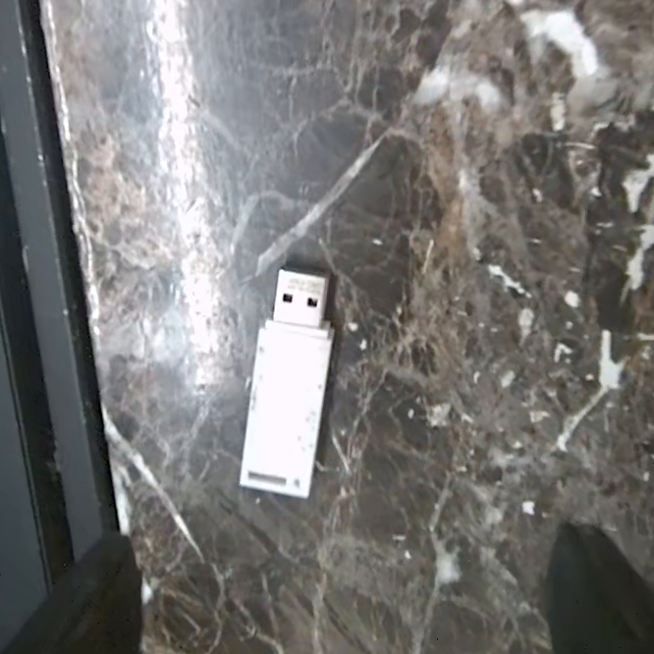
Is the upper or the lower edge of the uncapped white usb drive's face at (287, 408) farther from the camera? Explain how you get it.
Normal (right, down, forward): (-0.06, 0.36, -0.93)
Result: the lower edge

